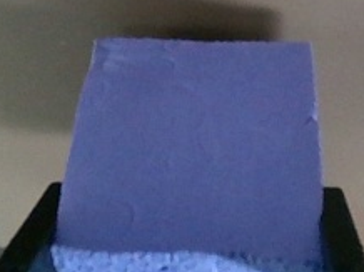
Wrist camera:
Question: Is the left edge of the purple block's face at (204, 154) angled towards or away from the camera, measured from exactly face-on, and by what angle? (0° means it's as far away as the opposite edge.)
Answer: 0°

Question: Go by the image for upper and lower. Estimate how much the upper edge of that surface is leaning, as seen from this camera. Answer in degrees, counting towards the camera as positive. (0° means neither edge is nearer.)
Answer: -33

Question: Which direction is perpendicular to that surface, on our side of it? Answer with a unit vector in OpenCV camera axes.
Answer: [-0.03, -0.56, -0.83]

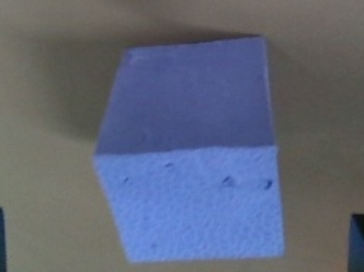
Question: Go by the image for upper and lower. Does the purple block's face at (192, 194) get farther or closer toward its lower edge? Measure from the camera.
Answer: farther

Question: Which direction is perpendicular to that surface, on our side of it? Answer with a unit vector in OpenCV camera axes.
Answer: [-0.07, 0.69, -0.72]

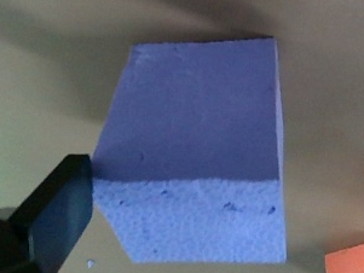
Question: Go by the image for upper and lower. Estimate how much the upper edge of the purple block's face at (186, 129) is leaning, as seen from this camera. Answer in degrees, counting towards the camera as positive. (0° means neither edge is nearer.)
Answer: -36

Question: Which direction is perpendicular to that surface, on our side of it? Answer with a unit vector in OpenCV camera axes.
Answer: [-0.18, -0.57, -0.80]

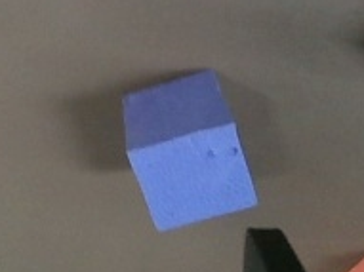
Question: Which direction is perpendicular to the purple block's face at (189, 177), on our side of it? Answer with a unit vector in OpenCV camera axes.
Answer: [0.13, 0.55, -0.82]

